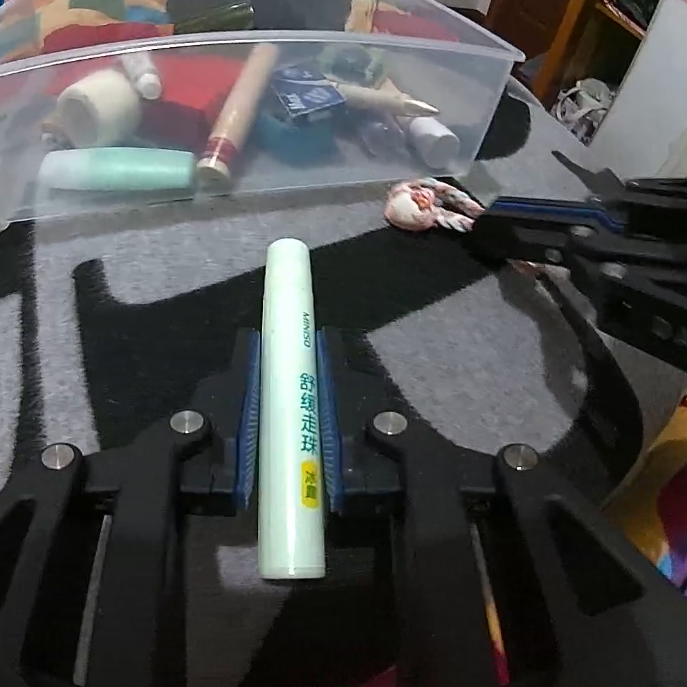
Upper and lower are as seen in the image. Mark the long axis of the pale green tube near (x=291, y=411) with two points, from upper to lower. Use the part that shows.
(x=288, y=238) and (x=295, y=580)
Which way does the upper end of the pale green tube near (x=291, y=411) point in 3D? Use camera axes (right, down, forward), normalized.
(-0.10, -0.81, 0.57)
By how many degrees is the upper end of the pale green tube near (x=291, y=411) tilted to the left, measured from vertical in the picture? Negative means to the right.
1
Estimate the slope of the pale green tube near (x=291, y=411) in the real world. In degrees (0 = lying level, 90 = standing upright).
5°
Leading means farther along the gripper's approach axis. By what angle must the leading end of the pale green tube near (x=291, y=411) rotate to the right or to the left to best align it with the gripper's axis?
turn it 1° right
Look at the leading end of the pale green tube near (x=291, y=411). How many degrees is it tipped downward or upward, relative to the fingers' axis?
24° up
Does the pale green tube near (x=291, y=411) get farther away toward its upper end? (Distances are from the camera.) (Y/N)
Y
